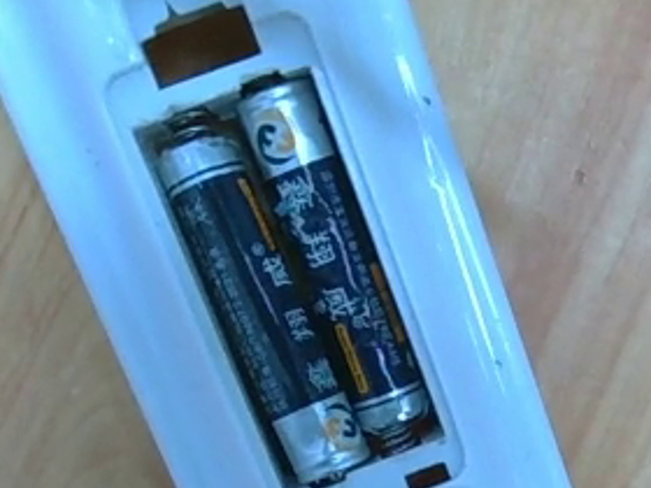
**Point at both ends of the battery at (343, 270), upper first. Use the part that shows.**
(268, 75) and (411, 446)

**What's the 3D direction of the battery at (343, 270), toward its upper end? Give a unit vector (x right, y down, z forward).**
(-0.36, -0.93, 0.03)

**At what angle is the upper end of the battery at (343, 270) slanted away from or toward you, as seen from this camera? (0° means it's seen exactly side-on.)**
0°.

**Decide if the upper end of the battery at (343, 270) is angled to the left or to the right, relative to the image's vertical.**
To the left.

